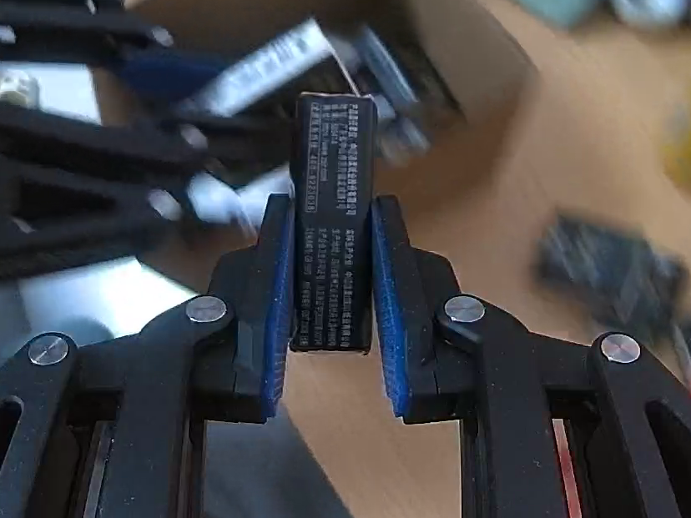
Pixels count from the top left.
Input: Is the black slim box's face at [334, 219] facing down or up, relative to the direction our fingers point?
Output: up
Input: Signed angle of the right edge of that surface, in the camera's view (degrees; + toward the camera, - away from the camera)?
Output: -1
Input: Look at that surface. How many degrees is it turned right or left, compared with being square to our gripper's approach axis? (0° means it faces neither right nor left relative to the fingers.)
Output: 0°
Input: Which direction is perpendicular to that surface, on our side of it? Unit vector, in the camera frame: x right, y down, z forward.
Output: x=0.04, y=0.11, z=-0.99
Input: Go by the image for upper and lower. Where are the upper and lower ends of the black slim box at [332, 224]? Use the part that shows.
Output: [335, 93] and [329, 353]
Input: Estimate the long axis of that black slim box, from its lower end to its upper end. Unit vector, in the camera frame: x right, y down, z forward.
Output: x=0.02, y=-0.99, z=-0.10
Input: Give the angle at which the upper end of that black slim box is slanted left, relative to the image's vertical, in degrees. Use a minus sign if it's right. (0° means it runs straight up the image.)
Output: -1
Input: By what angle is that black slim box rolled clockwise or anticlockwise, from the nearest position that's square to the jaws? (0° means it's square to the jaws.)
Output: clockwise by 1°
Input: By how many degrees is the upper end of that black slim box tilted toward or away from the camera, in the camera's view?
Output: toward the camera by 2°
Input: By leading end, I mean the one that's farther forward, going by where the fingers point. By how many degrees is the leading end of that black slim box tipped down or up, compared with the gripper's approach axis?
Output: up by 61°
